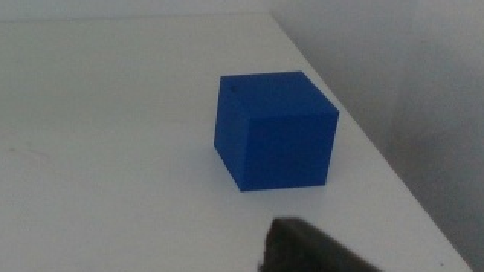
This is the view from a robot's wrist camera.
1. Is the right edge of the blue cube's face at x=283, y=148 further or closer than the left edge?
further
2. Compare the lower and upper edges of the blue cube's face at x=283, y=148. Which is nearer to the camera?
the upper edge
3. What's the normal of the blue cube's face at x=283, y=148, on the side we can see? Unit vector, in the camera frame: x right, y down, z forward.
x=0.33, y=0.54, z=-0.78
